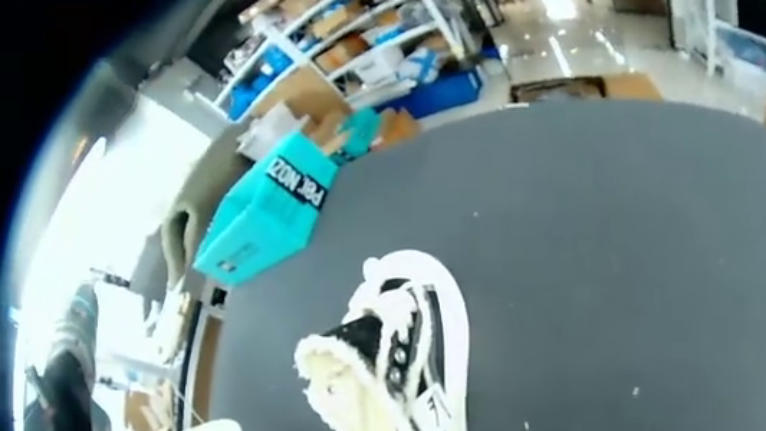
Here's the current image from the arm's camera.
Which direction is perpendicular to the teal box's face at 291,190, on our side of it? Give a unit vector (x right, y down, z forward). (0.78, -0.25, -0.57)
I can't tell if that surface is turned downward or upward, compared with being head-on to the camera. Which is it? Upward
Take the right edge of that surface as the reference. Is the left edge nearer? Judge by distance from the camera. Yes
